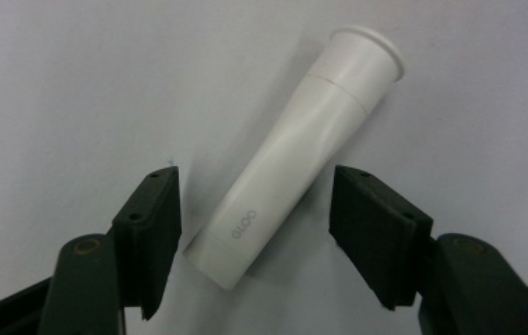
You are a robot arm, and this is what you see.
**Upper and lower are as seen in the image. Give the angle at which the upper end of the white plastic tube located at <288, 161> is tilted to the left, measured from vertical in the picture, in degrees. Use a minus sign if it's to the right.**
-36

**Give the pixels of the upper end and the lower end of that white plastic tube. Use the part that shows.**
<379, 34> and <207, 275>

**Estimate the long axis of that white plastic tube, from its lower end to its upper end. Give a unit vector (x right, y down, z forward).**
(0.58, -0.82, -0.02)

